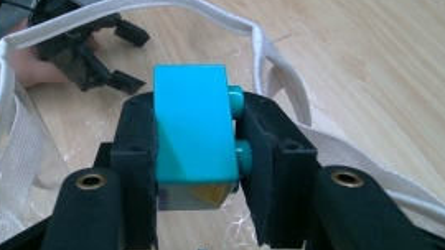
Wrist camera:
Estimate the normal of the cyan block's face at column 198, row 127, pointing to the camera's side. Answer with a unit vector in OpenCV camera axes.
(0.10, -0.45, -0.89)

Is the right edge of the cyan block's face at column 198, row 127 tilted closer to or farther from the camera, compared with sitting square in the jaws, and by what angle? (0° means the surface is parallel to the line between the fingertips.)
closer by 2°

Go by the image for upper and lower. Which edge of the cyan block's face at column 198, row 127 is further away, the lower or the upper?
upper

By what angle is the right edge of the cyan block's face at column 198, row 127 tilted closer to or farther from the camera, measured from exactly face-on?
farther by 3°

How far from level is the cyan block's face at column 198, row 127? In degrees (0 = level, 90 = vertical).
4°

